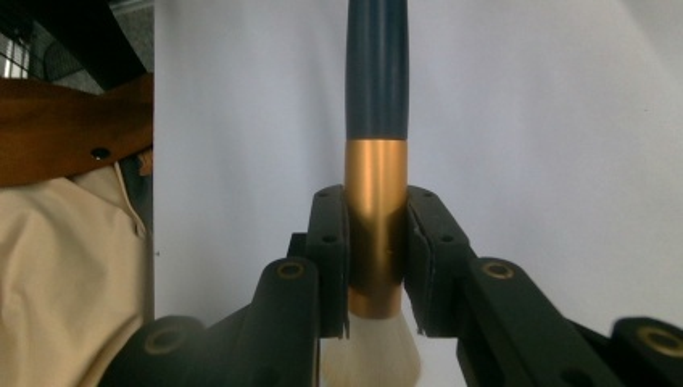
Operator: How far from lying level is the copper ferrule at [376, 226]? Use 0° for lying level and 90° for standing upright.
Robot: 30°
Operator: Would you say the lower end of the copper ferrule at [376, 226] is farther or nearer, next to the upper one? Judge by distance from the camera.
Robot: farther
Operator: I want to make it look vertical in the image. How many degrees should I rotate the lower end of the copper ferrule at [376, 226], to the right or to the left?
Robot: turn it to the right by 1°
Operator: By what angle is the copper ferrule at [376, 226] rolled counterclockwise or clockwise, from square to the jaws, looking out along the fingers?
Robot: 0°
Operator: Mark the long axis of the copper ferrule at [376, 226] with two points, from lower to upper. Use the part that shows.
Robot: [374, 317] and [378, 139]
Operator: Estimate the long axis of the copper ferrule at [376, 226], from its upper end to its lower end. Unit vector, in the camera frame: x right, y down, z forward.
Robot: x=0.00, y=0.98, z=0.22
